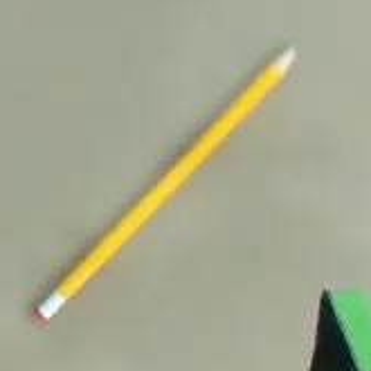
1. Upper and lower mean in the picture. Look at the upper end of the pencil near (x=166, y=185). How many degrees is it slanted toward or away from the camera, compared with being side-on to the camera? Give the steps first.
Ends: upper (x=295, y=49); lower (x=35, y=318)
Axis, lower to upper (right, down, forward): (0.69, -0.72, -0.01)
Result: 2 degrees toward the camera
